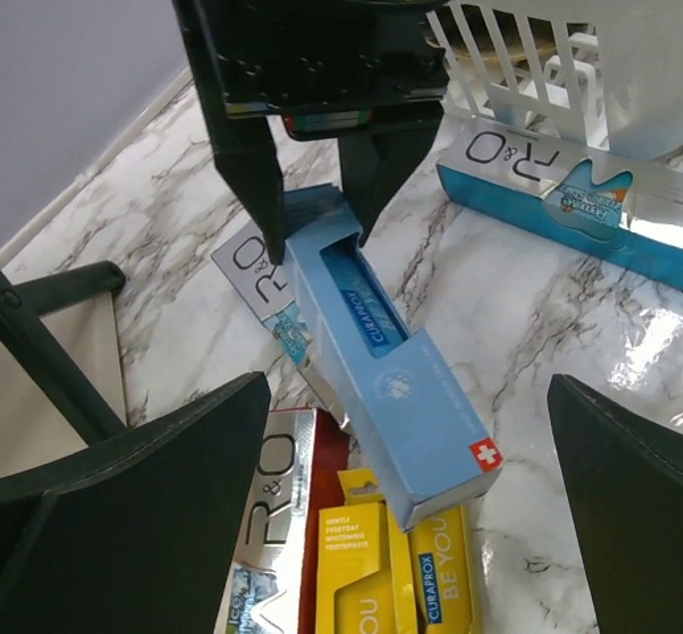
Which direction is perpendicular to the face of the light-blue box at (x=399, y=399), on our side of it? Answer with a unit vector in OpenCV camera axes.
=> [-0.02, -0.62, -0.79]
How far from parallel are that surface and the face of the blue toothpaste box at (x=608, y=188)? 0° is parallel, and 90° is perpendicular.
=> 28 degrees
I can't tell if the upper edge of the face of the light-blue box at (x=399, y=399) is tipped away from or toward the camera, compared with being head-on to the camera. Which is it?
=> Away
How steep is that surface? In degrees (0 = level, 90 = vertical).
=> 27 degrees
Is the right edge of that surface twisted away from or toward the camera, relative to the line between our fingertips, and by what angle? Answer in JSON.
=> {"direction": "away", "degrees": 6}
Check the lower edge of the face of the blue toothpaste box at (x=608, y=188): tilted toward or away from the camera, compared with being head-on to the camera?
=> Toward
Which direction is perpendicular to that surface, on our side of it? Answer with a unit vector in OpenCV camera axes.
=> [-0.45, -0.40, -0.80]
